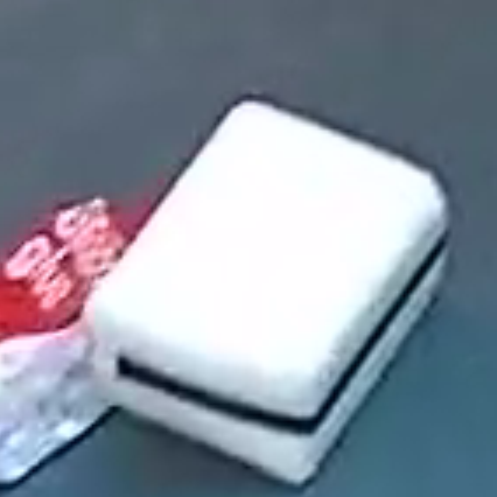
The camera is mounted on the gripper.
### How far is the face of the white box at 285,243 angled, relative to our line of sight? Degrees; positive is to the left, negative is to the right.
-2

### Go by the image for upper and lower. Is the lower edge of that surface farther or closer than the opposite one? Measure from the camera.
Closer

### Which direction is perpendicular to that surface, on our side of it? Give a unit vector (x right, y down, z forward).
[0.01, -0.70, -0.71]

